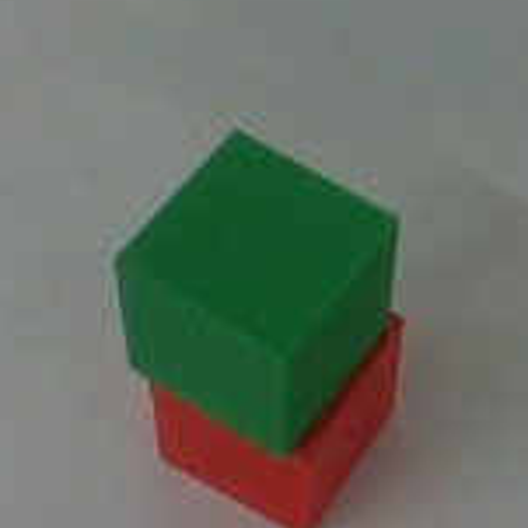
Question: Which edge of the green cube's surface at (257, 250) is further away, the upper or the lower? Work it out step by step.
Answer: Normal (right, down, forward): (0.01, -0.50, -0.86)
Result: Upper.

